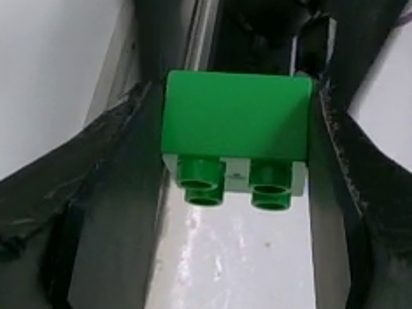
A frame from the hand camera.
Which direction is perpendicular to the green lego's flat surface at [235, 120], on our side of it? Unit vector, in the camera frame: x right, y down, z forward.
[-0.11, -0.24, -0.96]
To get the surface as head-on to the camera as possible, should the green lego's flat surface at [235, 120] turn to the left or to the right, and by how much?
Turn it 4° right
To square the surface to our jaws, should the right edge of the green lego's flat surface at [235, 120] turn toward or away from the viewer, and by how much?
Turn it 2° away from the viewer
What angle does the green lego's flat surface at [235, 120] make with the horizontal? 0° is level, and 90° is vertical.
36°
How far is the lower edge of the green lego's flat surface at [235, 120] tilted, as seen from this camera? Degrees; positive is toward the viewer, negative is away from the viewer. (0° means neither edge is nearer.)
17
